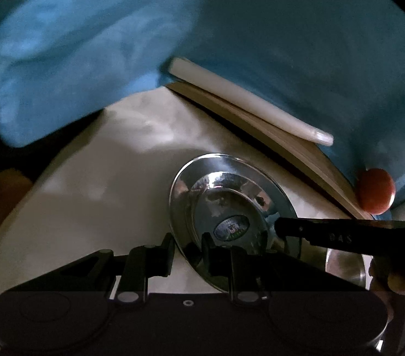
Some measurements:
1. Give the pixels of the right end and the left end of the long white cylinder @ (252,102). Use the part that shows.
(328,150) and (168,67)
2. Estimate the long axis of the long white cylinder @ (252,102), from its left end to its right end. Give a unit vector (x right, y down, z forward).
x=0.91, y=0.32, z=0.27
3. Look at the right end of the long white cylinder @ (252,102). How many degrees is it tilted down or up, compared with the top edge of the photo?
28 degrees down.
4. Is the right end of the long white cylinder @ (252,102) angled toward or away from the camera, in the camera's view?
Away.
